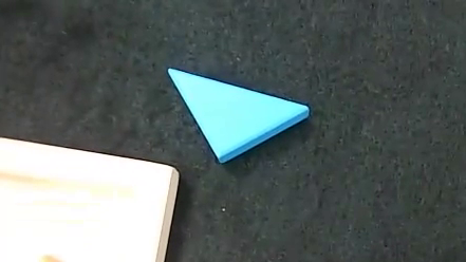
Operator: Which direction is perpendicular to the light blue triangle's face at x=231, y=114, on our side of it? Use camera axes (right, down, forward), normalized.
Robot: [-0.13, -0.34, -0.93]
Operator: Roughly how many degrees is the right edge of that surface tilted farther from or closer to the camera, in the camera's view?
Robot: 8 deg closer
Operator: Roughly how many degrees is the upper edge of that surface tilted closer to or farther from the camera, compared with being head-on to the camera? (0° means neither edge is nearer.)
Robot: 22 deg farther
